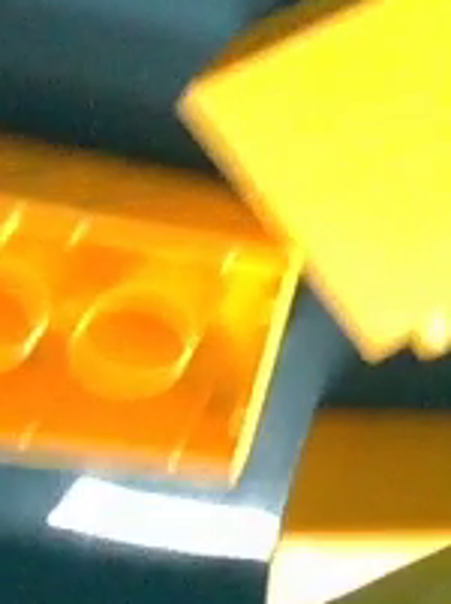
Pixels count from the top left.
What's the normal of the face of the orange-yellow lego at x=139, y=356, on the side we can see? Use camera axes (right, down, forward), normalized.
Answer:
[-0.20, 0.36, -0.91]
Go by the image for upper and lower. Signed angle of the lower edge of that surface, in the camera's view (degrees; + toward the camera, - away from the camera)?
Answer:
-24
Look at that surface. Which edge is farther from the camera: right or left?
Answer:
The left edge
